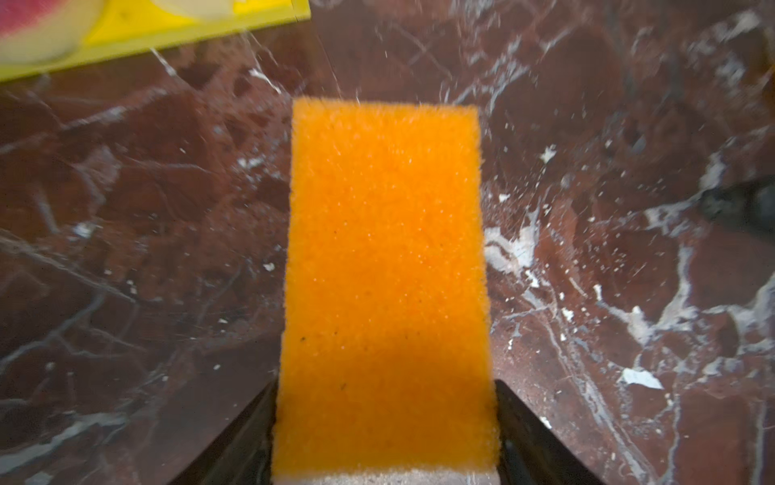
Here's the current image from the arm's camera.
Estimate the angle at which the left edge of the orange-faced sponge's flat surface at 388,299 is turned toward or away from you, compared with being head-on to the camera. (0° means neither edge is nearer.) 6 degrees toward me
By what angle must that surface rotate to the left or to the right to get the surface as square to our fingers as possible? turn it 6 degrees to the left
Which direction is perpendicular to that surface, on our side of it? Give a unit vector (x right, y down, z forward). [0.10, -0.19, -0.98]
